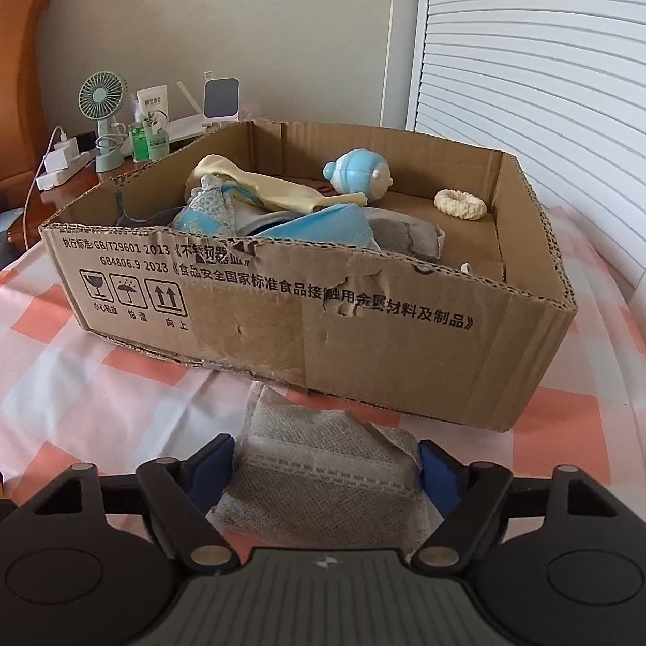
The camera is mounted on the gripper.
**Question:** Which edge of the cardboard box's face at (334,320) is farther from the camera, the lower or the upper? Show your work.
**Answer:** Normal (right, down, forward): [-0.30, 0.61, -0.74]
Result: lower

